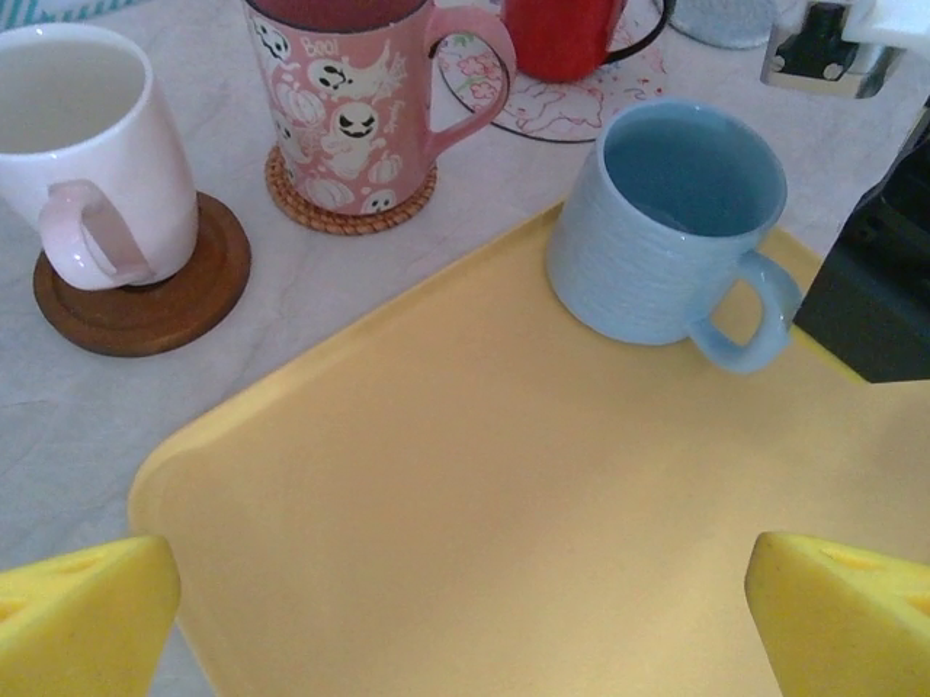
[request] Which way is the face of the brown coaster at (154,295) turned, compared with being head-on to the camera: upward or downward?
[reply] up
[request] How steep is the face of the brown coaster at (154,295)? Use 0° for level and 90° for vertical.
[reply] 3 degrees
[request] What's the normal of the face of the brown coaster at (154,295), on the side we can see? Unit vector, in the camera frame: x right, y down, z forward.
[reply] (0.11, -0.46, -0.88)
